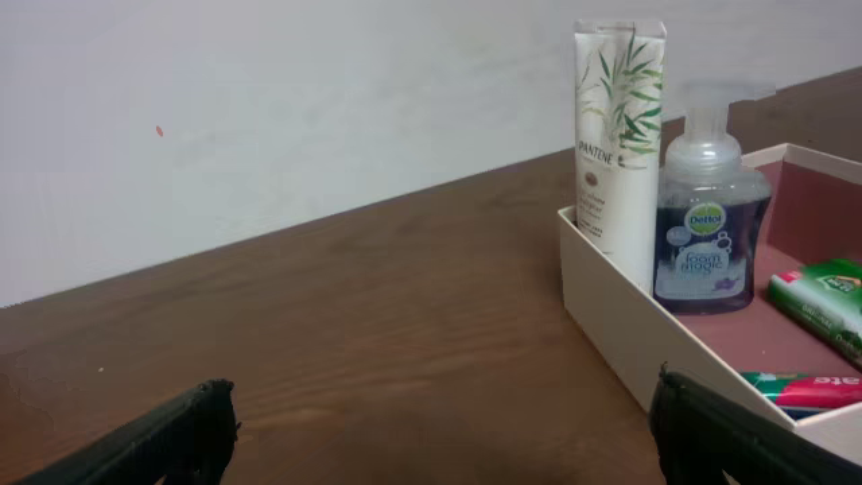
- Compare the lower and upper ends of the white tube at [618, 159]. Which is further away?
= Lower.
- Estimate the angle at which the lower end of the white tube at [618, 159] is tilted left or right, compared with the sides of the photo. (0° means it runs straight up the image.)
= 1 degree right.
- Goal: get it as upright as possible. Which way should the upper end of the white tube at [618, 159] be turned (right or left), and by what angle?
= Turn it 1 degree right.
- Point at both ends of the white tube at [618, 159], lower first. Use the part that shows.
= [619, 292] and [616, 13]
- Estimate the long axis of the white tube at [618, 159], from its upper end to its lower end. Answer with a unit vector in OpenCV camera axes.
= x=0.18, y=0.90, z=0.40
